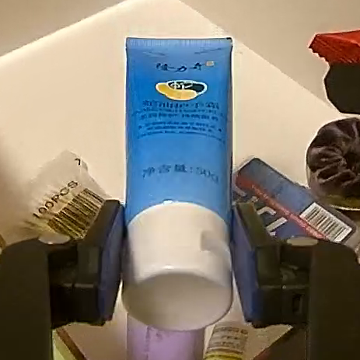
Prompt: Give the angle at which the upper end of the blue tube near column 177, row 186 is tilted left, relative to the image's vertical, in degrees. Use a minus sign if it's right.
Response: -1

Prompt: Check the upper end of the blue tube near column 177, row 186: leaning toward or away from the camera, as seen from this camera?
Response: Away.

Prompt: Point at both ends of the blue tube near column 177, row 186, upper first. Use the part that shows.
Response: column 180, row 36 and column 175, row 335

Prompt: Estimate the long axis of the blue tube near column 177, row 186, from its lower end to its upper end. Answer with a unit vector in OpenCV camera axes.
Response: [0.01, -0.70, 0.71]

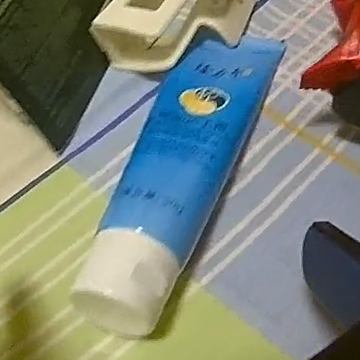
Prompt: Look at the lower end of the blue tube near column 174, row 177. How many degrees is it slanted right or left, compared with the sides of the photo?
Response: Left by 24 degrees.

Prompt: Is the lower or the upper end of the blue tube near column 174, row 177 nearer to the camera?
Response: Lower.

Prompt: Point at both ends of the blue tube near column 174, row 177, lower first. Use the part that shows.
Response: column 104, row 328 and column 241, row 24

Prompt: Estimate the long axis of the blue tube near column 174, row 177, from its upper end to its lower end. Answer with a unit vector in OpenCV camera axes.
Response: [-0.30, 0.69, -0.66]

